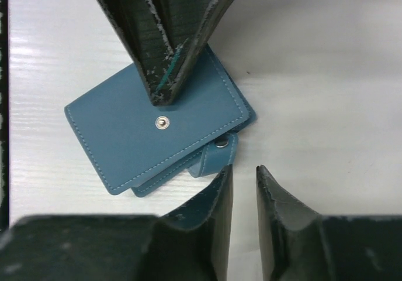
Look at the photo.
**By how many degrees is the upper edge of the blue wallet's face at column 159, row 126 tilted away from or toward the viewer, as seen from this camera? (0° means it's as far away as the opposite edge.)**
4° away from the viewer.

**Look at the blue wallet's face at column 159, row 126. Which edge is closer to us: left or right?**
The right edge.

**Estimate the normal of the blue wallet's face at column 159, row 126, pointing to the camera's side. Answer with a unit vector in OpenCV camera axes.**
x=-0.18, y=-0.02, z=-0.98

